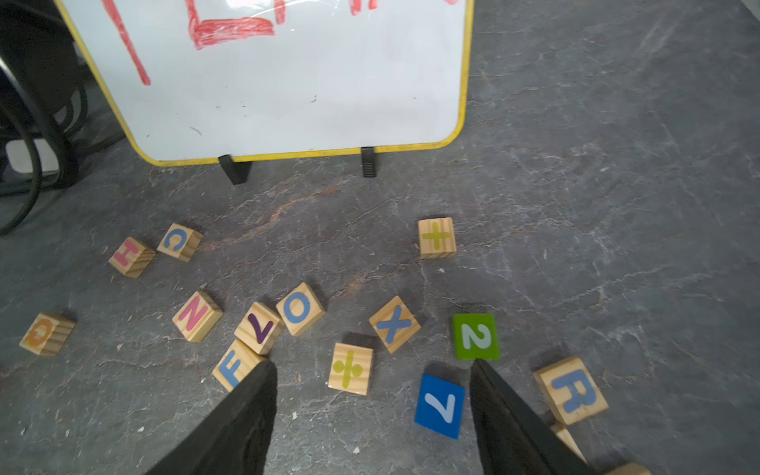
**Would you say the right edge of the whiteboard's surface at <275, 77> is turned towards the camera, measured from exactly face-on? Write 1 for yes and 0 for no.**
1

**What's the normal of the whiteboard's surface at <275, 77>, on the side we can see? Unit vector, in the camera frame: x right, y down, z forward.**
x=-0.08, y=0.54, z=-0.83

